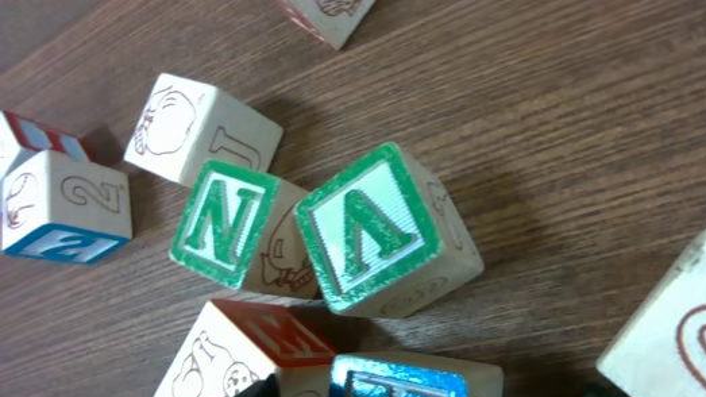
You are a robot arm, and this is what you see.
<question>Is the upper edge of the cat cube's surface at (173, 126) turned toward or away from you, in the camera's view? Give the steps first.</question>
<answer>Normal (right, down, forward): (-0.52, -0.28, -0.81)
Result: away</answer>
